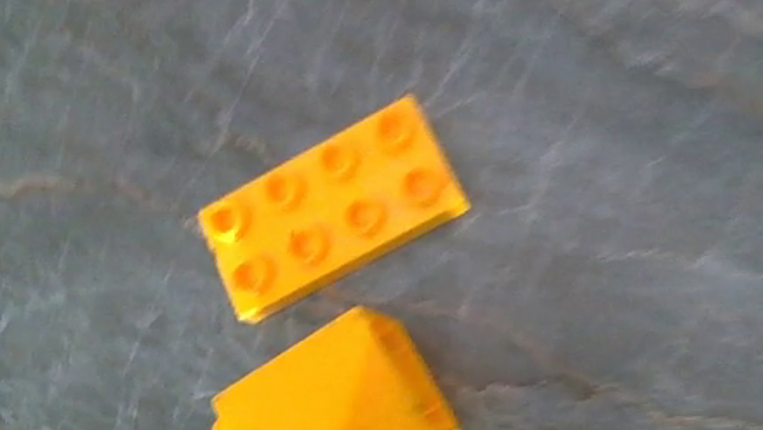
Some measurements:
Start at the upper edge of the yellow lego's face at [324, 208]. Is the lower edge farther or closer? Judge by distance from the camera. Closer
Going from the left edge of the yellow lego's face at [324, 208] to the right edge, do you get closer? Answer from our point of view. Yes
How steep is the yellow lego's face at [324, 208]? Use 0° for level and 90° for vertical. 1°
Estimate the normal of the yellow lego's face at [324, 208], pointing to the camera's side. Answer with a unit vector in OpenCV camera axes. [-0.27, -0.23, -0.94]
